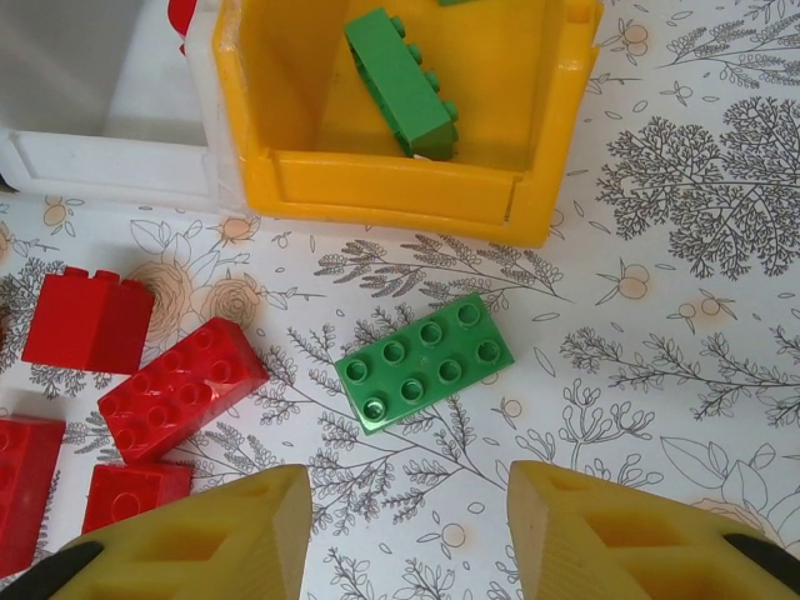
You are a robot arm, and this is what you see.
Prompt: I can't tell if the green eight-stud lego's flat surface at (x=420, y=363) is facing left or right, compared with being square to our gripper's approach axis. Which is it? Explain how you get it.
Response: Normal (right, down, forward): [-0.14, -0.22, -0.97]
Fingers: [0.00, -0.42, 0.91]
Result: left

